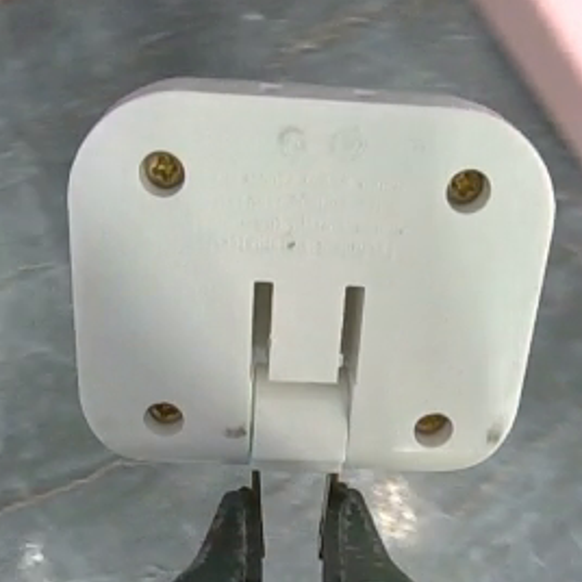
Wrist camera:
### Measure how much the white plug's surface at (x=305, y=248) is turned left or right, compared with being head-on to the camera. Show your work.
Normal (right, down, forward): x=0.03, y=0.38, z=-0.92
Result: right by 3 deg

